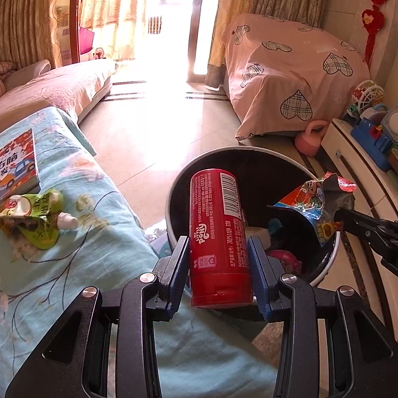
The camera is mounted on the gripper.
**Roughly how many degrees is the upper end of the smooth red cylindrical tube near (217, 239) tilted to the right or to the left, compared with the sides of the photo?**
To the left by 5°

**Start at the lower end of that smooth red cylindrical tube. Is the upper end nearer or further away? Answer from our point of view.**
Further away

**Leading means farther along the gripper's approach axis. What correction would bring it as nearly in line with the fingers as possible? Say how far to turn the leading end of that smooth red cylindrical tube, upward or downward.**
Turn it downward by 38°

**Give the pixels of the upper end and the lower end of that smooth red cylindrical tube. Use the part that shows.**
(211, 169) and (223, 308)

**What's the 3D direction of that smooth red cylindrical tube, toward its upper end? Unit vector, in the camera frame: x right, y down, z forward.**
(-0.03, -0.83, 0.56)

